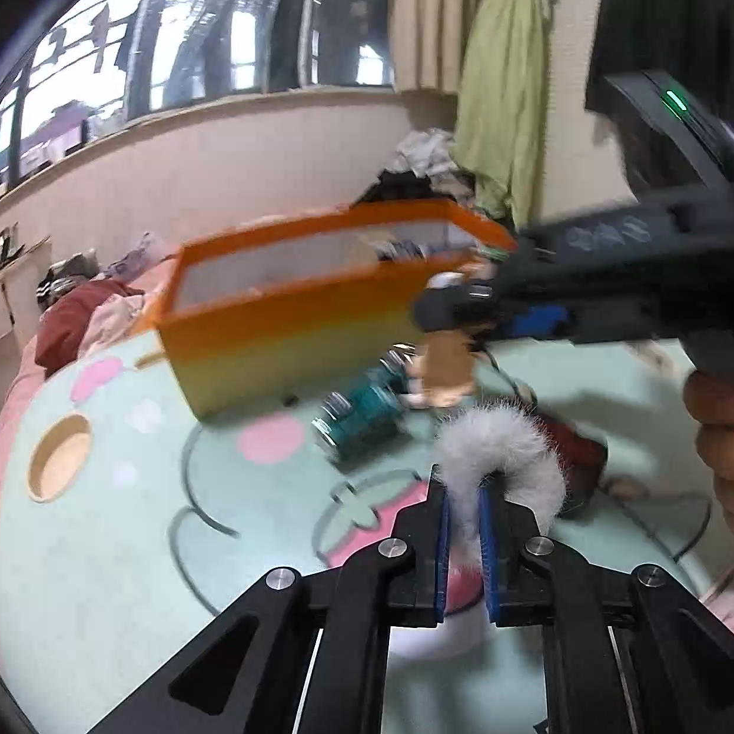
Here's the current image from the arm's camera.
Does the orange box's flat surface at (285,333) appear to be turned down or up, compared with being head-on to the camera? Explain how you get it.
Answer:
Normal (right, down, forward): [0.32, 0.61, -0.72]
Result: Down.
